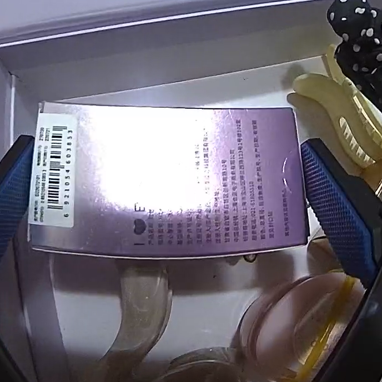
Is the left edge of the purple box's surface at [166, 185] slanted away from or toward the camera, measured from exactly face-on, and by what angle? 6° toward the camera
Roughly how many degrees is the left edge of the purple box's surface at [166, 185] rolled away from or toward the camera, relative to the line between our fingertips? 5° toward the camera
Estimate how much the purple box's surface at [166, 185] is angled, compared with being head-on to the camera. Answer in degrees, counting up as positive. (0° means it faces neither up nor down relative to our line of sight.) 9
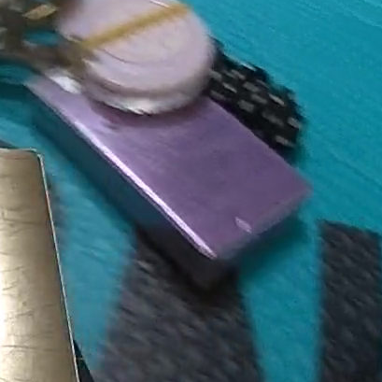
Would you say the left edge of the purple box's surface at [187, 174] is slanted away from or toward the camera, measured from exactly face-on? toward the camera
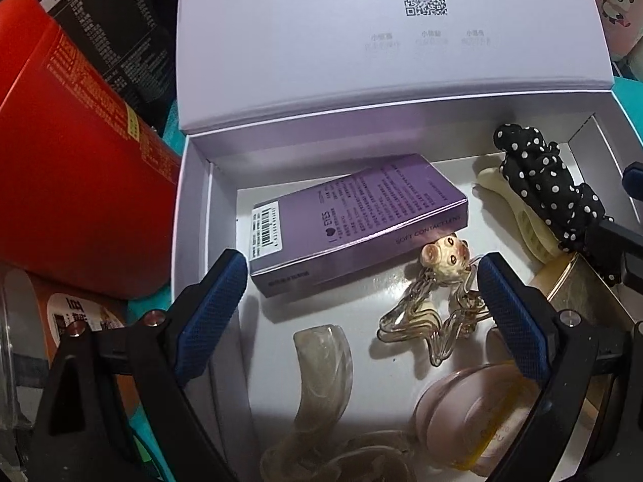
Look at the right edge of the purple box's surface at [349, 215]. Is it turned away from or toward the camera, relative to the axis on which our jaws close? toward the camera
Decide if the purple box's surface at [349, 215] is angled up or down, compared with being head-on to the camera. up
